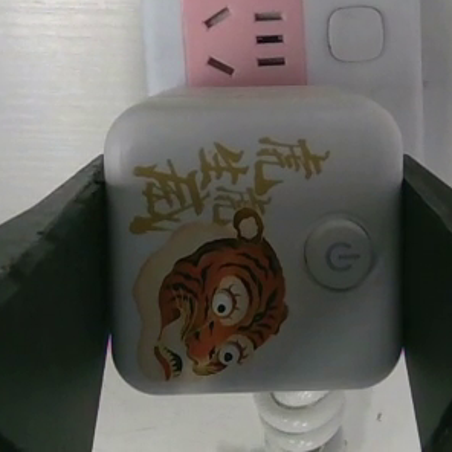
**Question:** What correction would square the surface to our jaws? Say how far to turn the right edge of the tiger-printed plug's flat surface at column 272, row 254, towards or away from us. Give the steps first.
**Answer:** Normal (right, down, forward): (0.02, 0.27, -0.96)
Line between the fingertips: (1.00, 0.00, -0.06)
Result: turn it towards us by 4 deg

